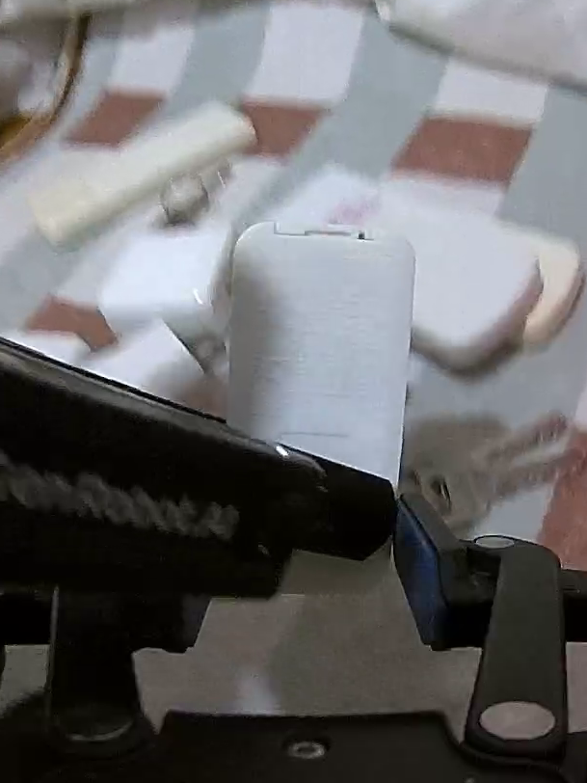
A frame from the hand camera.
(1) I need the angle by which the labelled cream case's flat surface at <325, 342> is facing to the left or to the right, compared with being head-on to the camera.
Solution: 0°
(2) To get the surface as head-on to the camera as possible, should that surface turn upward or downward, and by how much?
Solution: 0°
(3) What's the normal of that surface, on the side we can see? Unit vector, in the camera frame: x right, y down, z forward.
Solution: (-0.05, 0.07, -1.00)
